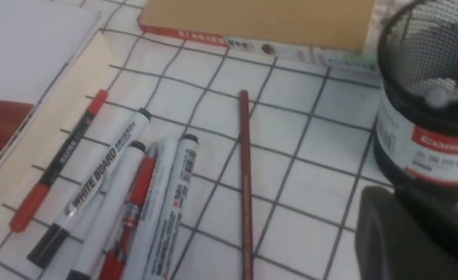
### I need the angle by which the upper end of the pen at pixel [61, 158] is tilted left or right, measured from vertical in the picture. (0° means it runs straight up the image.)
33 degrees right.

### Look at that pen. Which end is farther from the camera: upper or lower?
The upper end.

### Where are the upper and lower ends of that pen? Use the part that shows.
[105, 90] and [13, 231]

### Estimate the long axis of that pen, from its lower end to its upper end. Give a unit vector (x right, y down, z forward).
[0.36, -0.81, 0.46]

